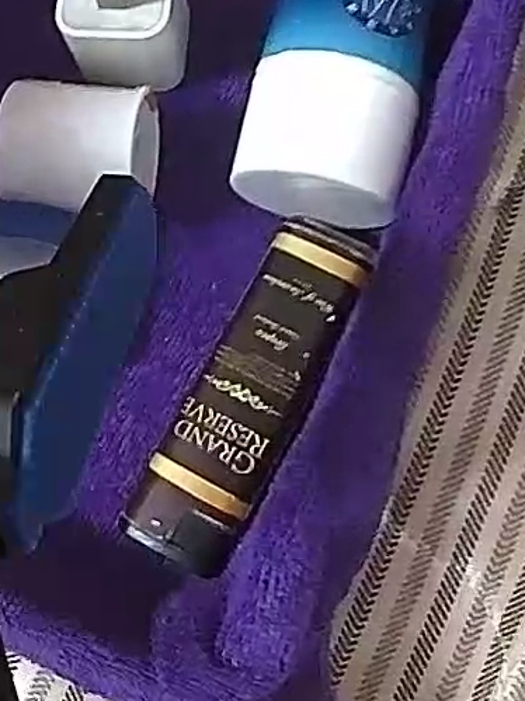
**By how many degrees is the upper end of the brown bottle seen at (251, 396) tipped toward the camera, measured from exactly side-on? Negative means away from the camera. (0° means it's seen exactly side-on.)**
-3

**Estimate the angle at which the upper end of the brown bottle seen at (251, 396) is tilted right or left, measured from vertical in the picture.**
27° right

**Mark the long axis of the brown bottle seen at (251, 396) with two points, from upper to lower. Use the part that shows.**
(336, 227) and (164, 560)

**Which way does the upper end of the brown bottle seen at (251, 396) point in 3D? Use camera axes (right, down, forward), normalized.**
x=0.45, y=-0.89, z=0.11

